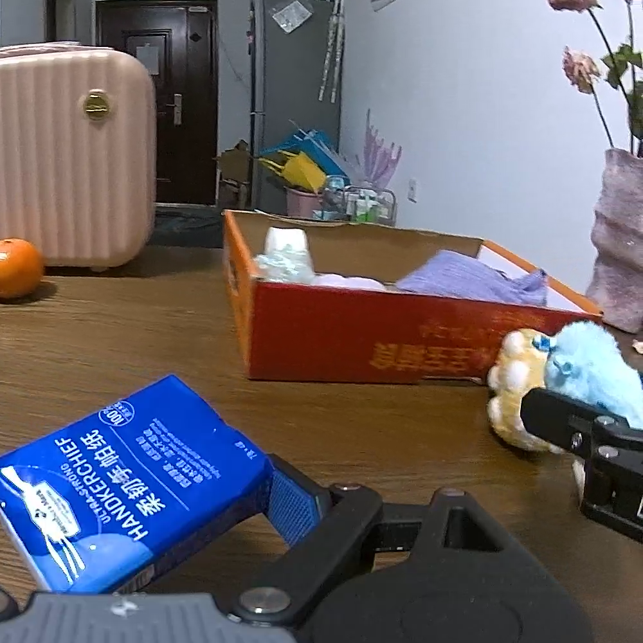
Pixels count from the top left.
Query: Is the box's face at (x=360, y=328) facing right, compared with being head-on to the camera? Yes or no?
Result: Yes
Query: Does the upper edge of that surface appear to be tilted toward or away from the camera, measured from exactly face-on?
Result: Toward
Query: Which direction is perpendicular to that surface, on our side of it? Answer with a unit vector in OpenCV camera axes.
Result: (0.23, 0.45, -0.86)
